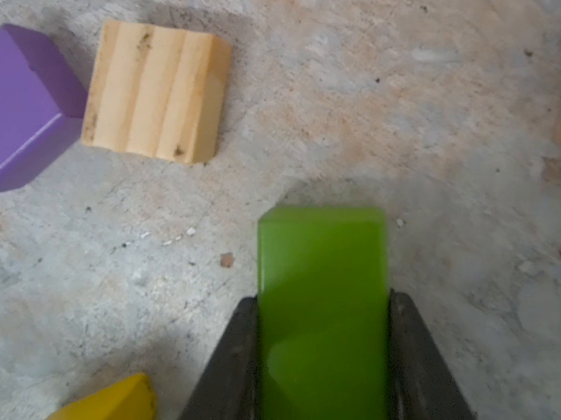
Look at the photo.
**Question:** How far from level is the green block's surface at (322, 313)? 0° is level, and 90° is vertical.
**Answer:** 4 degrees

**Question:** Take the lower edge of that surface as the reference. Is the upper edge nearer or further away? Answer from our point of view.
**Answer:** nearer

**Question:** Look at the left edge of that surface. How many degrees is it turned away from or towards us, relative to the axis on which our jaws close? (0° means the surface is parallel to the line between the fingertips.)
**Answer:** 3 degrees away from us

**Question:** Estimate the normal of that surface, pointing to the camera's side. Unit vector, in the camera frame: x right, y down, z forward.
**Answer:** (-0.16, 0.14, -0.98)

